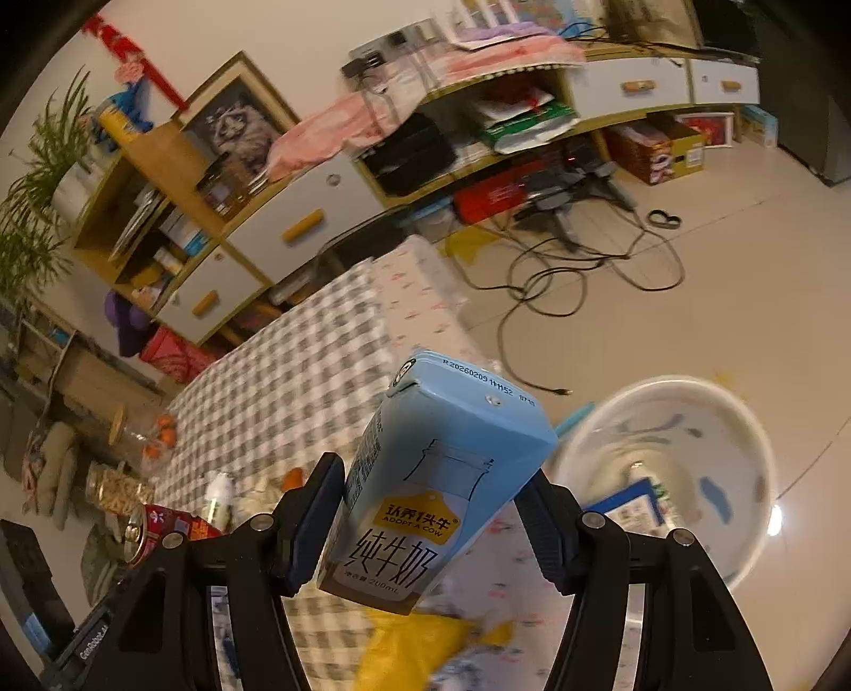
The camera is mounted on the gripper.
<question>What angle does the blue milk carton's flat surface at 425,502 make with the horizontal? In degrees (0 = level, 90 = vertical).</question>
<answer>51 degrees</answer>
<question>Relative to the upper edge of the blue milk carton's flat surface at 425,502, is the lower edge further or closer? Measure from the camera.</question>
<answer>further</answer>
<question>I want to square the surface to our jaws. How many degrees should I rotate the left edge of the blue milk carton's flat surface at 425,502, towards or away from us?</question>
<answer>turn it 2 degrees towards us</answer>
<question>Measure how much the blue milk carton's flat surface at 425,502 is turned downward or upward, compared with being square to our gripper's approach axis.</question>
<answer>4 degrees down</answer>
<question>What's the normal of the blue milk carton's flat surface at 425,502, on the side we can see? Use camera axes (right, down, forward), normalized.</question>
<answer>x=-0.05, y=0.23, z=-0.97</answer>
